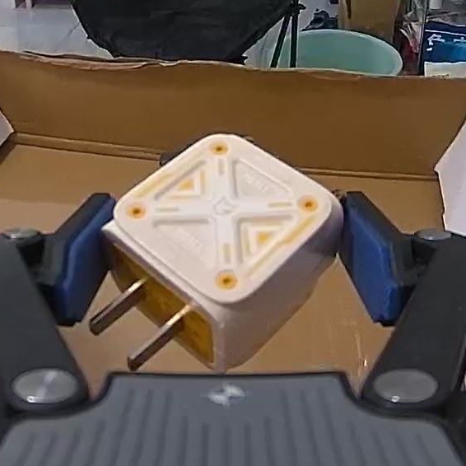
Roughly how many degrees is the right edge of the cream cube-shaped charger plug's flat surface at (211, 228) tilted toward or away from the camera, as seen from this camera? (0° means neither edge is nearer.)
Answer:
2° toward.
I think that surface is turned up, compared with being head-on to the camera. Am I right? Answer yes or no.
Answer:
Yes.
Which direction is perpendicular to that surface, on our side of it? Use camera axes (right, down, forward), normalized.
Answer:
[0.00, -0.62, -0.79]
